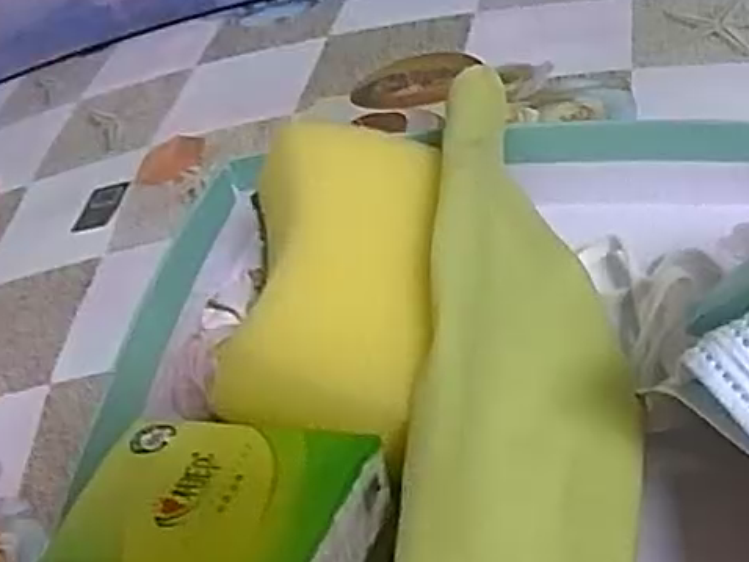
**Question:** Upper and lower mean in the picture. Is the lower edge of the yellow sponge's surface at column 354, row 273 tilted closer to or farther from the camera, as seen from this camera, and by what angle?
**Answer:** 43 deg closer to the camera

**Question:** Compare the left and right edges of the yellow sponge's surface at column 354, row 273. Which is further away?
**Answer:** the right edge

